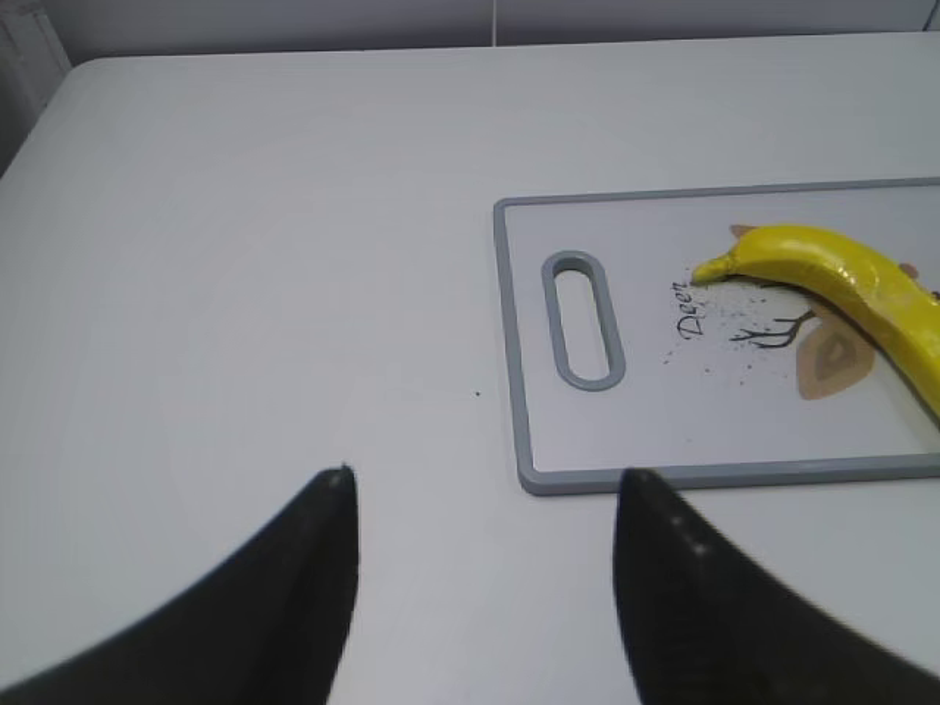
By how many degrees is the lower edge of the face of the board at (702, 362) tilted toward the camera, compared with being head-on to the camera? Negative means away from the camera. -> 39
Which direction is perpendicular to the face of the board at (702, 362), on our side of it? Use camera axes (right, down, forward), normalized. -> x=-0.05, y=-0.63, z=-0.78
